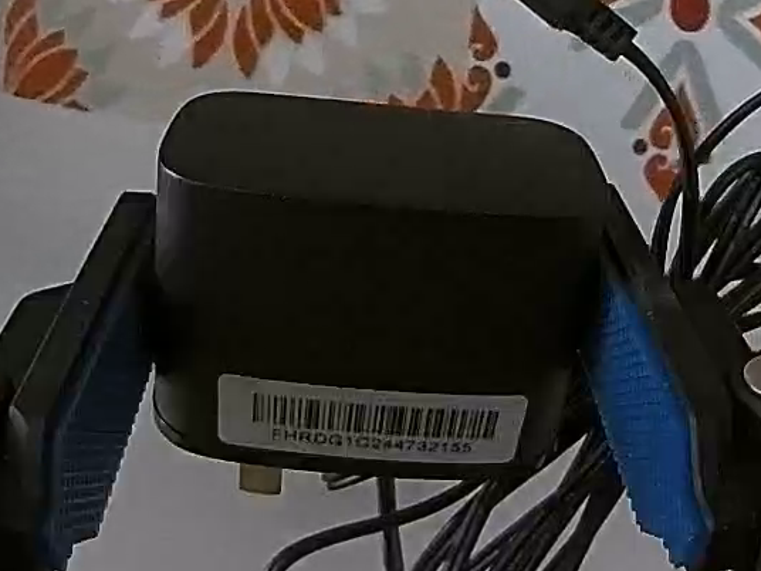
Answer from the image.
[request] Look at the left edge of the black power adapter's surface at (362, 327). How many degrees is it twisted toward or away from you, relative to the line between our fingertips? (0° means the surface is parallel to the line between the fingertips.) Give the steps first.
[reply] Normal (right, down, forward): (0.02, 0.51, -0.86)
Line between the fingertips: (1.00, 0.00, 0.02)
Result: 0 deg
